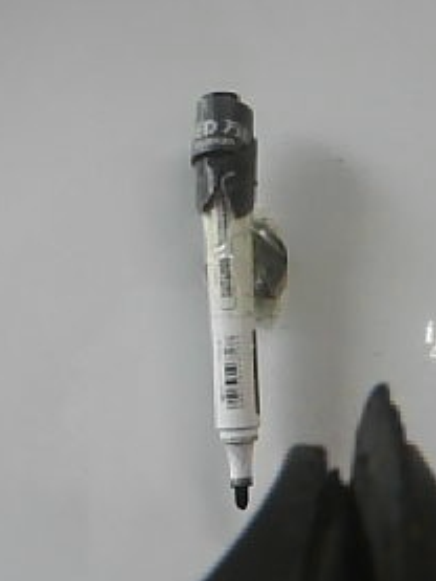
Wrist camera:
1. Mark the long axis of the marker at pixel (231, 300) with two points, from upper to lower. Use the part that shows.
(219, 93) and (242, 508)
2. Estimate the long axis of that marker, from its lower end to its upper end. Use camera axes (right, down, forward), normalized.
[-0.05, -1.00, 0.04]
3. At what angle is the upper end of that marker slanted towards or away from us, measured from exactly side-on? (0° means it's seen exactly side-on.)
2° away from us
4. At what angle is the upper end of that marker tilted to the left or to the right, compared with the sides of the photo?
3° to the left
